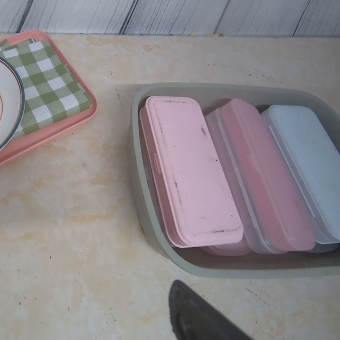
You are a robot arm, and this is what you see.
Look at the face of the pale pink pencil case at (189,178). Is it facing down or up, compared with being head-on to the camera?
up
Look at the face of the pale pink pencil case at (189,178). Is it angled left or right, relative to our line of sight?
right
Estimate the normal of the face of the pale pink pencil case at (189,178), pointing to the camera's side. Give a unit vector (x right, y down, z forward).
[0.55, -0.37, -0.74]
